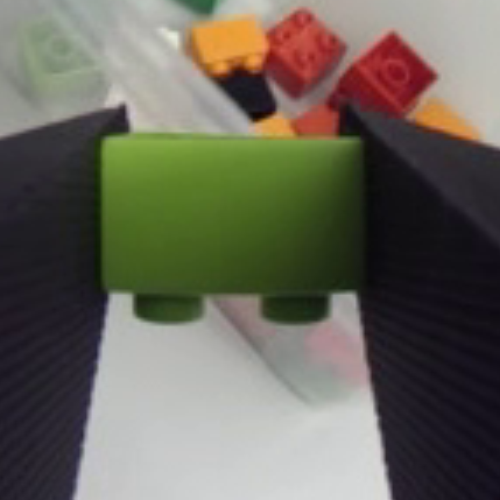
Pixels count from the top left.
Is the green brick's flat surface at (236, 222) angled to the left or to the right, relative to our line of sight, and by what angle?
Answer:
0 degrees
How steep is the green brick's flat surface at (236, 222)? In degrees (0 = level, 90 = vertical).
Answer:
32 degrees
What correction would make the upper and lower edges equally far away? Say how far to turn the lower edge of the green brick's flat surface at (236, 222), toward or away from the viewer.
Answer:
Turn it toward the viewer by 10 degrees
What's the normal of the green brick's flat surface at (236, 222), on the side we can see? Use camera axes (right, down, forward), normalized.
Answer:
[0.02, 0.21, -0.98]
